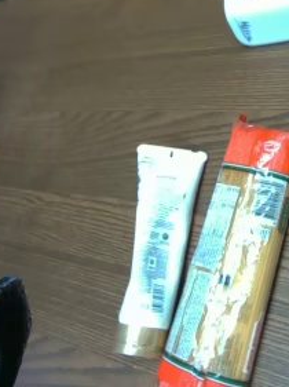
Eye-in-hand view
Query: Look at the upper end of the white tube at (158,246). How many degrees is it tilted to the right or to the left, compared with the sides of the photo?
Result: to the right by 8 degrees
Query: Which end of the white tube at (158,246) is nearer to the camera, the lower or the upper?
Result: the lower end
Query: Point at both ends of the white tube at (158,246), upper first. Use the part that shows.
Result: (171,147) and (143,355)
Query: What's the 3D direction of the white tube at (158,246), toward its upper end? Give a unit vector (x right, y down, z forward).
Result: x=0.14, y=-0.95, z=0.28
